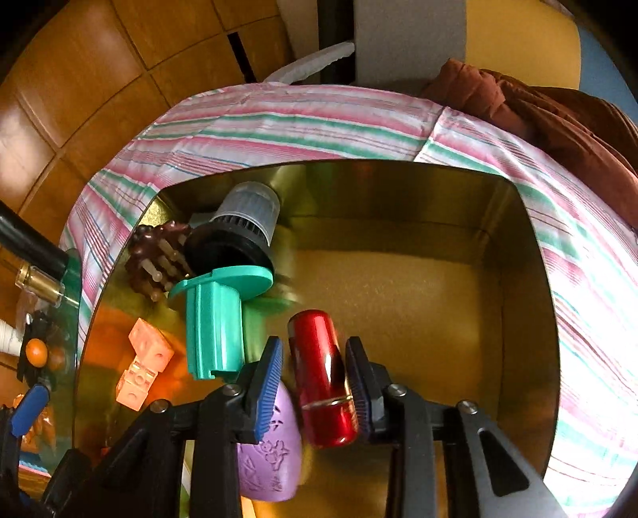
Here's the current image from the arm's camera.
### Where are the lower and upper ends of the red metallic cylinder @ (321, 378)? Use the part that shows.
(335, 446) and (308, 309)

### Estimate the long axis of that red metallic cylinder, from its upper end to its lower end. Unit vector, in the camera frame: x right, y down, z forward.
[0.19, 0.85, -0.48]

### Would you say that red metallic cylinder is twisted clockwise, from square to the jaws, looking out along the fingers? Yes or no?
No.

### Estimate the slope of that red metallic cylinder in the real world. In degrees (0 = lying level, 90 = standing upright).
3 deg.

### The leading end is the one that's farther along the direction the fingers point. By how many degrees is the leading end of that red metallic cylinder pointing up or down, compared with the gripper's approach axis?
Up by 50 deg.

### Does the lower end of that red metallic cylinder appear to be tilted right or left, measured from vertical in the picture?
Right.

